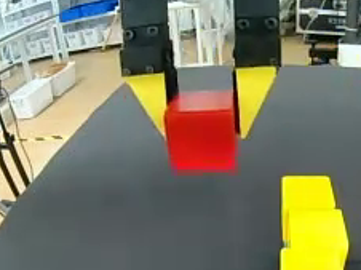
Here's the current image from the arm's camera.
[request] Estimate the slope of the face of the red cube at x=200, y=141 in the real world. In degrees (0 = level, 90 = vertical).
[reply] 83°.
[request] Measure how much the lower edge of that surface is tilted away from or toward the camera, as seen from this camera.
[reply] 23° away.
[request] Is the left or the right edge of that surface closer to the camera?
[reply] Right.
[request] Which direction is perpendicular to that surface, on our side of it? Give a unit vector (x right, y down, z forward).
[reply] [-0.20, 0.37, -0.91]
